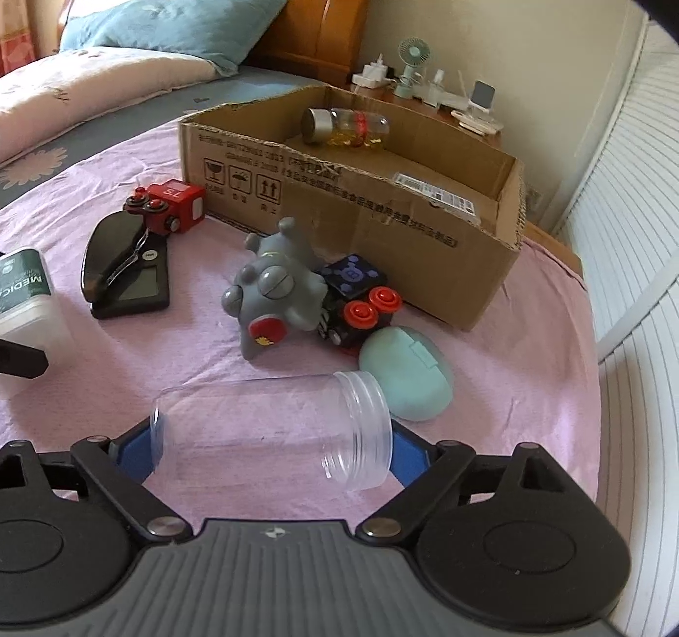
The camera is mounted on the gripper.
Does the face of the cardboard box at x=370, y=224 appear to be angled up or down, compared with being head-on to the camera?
down
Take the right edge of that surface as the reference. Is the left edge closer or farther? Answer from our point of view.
farther
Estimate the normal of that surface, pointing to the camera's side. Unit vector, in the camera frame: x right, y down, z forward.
[-0.43, 0.60, -0.67]
